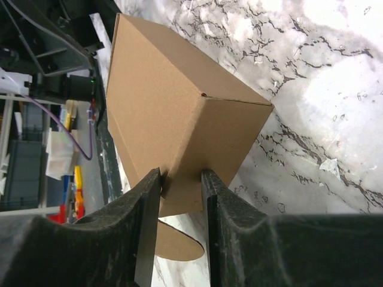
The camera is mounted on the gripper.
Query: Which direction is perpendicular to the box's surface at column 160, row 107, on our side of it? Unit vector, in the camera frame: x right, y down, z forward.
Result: (-0.84, 0.00, -0.54)
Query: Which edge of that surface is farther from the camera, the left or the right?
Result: The left edge.
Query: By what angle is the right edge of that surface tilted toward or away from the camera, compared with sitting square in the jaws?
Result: Toward the camera by 58°.
